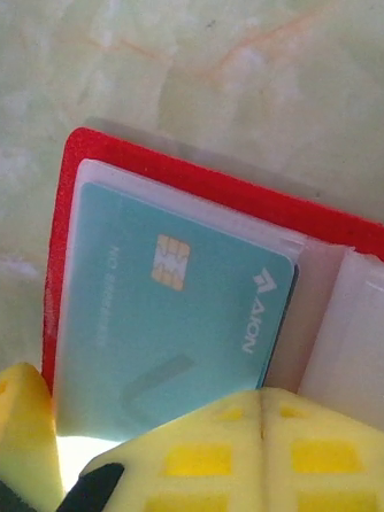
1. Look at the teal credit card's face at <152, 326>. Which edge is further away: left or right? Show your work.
Normal (right, down, forward): x=-0.54, y=0.20, z=-0.82
Result: Left
